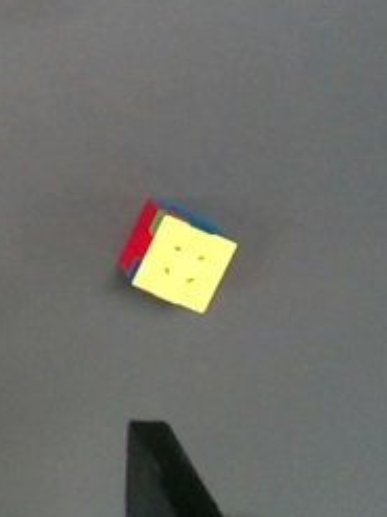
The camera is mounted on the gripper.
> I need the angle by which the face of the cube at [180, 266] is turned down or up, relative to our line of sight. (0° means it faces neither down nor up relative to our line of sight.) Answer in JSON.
{"direction": "down", "degrees": 16}
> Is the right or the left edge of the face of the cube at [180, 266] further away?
right
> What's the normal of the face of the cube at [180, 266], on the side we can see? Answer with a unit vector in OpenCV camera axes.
x=0.25, y=0.25, z=-0.94
